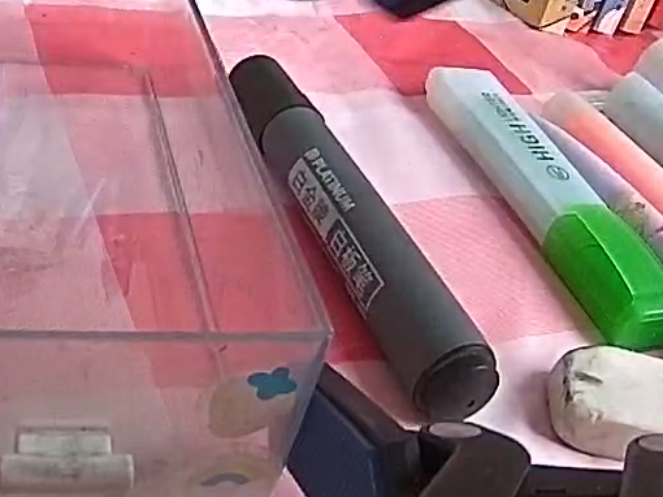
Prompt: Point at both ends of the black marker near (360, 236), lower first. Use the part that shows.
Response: (470, 415) and (243, 60)

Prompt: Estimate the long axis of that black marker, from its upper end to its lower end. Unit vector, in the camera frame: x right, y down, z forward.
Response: (0.39, 0.64, -0.66)

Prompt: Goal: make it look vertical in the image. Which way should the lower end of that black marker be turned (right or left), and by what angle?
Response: turn it 33° left

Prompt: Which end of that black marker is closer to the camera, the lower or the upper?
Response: lower

